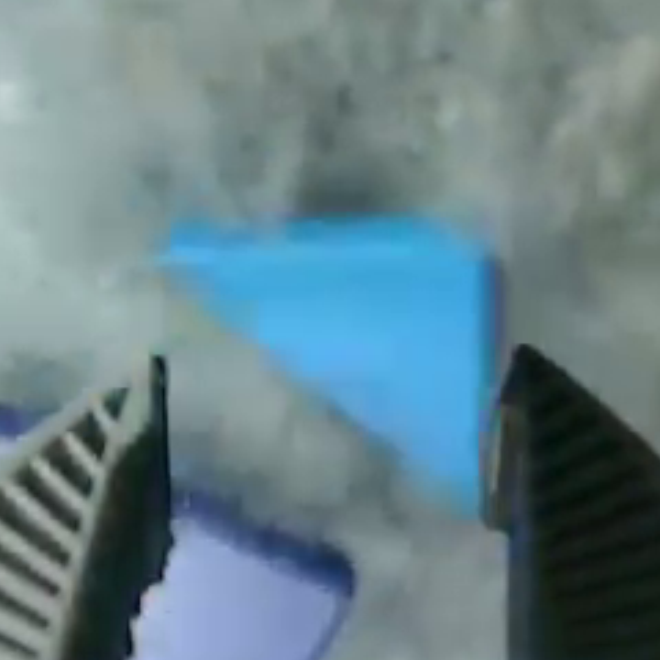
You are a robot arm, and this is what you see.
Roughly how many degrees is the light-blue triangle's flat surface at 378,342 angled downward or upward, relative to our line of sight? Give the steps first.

Normal (right, down, forward): [-0.08, 0.49, -0.87]
Result: 30 deg down

